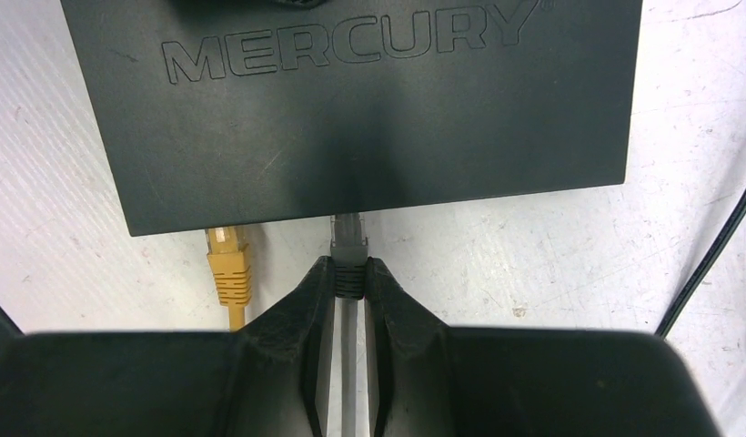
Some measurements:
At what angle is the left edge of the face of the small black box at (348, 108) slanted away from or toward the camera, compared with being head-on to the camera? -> 2 degrees toward.
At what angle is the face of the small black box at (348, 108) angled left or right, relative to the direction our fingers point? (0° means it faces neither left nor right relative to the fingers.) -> 3 degrees right.
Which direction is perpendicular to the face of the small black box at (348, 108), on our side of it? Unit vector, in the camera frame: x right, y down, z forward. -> (0.09, 0.32, -0.94)
